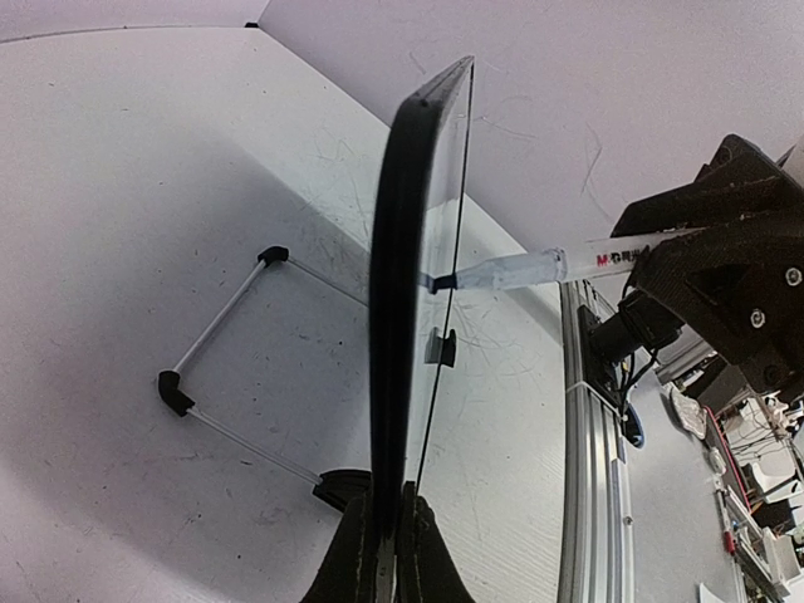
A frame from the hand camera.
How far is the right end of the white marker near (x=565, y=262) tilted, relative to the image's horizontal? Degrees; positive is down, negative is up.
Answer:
-11
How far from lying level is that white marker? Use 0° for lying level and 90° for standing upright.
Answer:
46 degrees
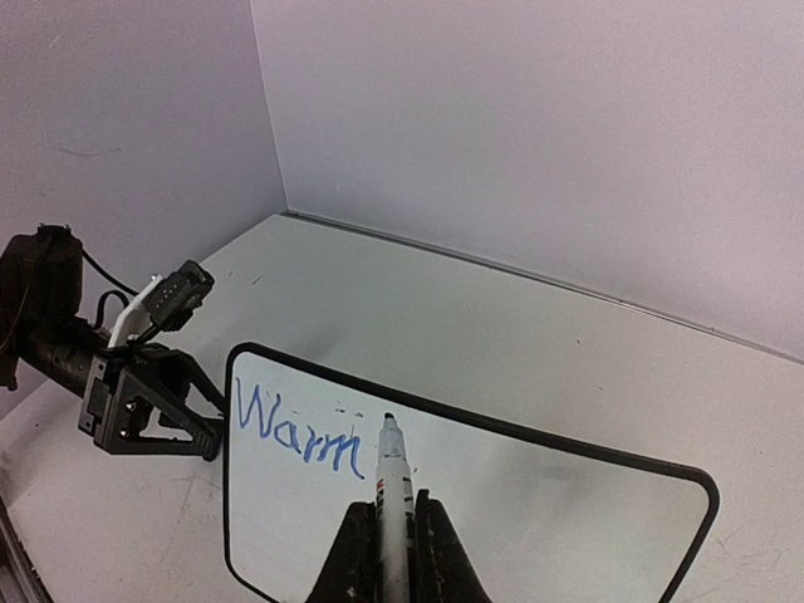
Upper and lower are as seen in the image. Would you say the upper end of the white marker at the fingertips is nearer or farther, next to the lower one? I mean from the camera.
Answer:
Farther
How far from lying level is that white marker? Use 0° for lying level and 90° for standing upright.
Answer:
31 degrees
